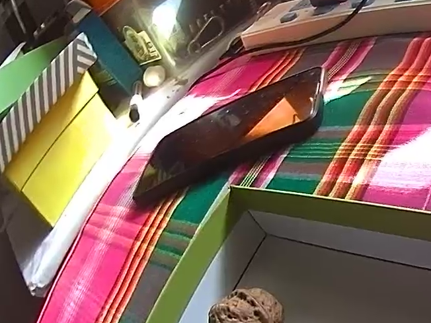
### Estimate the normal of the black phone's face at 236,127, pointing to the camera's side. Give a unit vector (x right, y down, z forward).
x=-0.56, y=-0.70, z=-0.45

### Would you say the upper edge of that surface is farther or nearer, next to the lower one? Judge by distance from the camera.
Farther

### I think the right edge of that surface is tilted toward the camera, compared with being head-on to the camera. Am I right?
Yes

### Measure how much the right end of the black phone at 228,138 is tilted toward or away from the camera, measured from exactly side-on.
Toward by 27 degrees

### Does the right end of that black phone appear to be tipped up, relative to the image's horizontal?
Yes

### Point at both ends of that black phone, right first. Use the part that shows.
332,93 and 130,192

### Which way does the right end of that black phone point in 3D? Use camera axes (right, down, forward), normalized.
x=0.81, y=-0.35, z=-0.47

